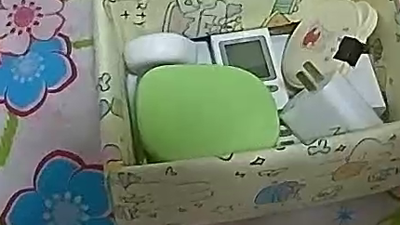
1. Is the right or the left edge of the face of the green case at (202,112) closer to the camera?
Left.
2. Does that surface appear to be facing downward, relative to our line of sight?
No.
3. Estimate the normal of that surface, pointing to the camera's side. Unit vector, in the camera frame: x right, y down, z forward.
x=0.21, y=-0.51, z=-0.83
